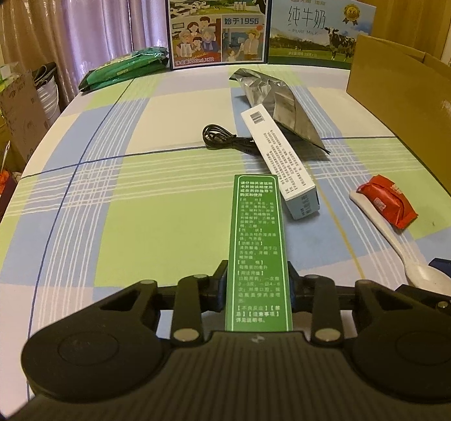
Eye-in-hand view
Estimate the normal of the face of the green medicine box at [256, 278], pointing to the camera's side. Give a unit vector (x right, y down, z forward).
(-0.07, -0.68, -0.73)

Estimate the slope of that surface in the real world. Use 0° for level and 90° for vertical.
4°

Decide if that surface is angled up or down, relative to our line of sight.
up

